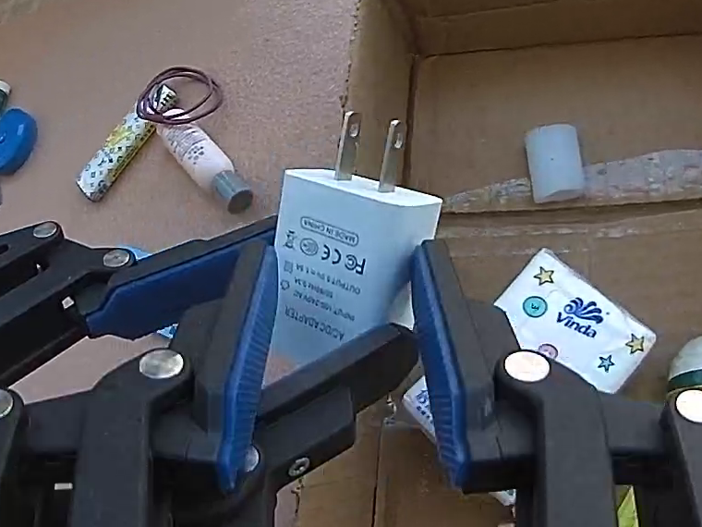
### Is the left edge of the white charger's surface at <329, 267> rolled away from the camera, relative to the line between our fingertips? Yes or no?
yes

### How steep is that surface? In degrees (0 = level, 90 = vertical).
25 degrees

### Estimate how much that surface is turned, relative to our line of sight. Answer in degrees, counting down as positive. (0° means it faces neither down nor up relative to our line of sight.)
10

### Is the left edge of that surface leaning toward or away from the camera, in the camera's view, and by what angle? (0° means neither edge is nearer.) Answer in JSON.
{"direction": "away", "degrees": 34}

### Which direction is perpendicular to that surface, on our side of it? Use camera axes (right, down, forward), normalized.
(-0.52, 0.14, -0.84)

